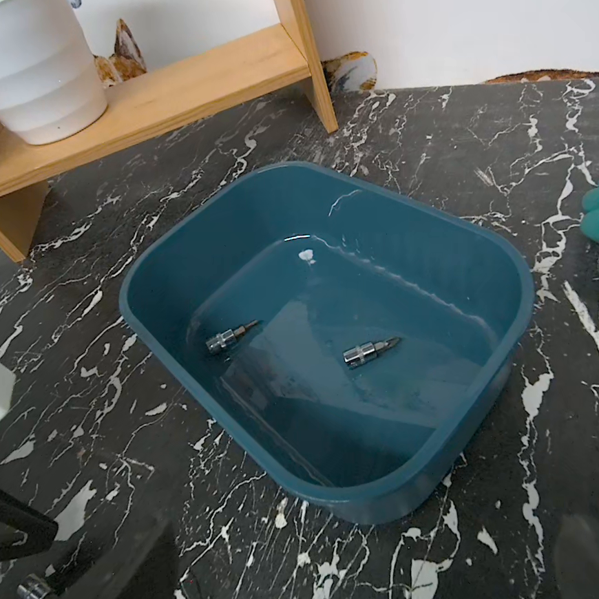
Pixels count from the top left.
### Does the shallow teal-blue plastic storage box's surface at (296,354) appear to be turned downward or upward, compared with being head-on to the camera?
up

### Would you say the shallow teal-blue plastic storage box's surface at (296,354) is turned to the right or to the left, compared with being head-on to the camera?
left

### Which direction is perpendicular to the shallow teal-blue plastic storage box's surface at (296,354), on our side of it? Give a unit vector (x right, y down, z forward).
[-0.31, -0.64, -0.70]

